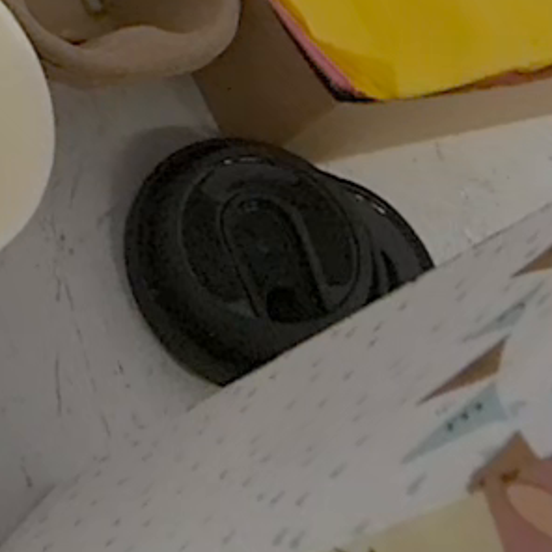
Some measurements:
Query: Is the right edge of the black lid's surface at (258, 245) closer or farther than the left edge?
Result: Farther
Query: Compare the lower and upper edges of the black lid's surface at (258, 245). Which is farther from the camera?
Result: The upper edge
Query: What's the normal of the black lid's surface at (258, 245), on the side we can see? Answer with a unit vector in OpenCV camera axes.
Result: [0.34, -0.44, -0.83]
